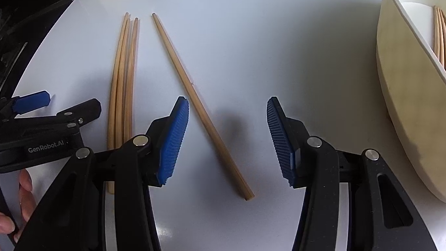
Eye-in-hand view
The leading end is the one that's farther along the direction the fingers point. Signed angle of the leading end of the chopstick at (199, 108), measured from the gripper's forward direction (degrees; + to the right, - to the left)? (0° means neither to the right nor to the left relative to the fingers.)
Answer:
-32
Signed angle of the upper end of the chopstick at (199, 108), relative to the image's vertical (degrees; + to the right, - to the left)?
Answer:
-27
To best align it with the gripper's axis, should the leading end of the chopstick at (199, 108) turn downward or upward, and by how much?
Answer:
Turn it 30 degrees downward
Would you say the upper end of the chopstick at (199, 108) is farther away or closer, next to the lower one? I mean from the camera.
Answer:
Farther away
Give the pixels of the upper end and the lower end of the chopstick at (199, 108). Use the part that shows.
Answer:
(154, 12) and (251, 198)
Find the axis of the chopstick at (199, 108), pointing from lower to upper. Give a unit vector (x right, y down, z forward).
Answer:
[-0.46, -0.80, 0.38]
